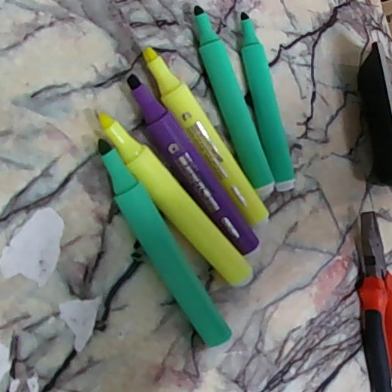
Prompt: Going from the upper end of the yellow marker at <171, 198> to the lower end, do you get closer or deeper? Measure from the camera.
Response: deeper

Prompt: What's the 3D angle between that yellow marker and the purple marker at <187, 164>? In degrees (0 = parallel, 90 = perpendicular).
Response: 7°

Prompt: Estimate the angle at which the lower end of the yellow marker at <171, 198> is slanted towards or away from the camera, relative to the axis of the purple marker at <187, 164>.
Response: away from the camera by 5°

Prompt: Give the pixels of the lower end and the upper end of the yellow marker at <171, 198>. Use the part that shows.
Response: <247, 282> and <99, 114>

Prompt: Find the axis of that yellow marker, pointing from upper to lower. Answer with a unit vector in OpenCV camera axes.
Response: [0.59, 0.68, 0.43]

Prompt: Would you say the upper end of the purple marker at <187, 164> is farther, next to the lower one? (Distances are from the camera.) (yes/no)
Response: no

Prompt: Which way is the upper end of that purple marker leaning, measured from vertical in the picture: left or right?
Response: left

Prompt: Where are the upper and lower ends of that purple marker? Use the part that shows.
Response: <128, 76> and <250, 252>

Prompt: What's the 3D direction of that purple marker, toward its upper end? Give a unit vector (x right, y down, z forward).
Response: [-0.56, -0.75, -0.35]

